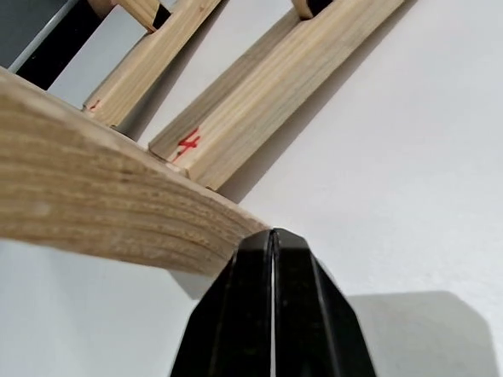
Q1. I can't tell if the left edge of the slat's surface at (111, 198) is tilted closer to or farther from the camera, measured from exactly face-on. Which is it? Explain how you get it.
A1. Normal (right, down, forward): (0.60, 0.22, -0.77)
Result: closer

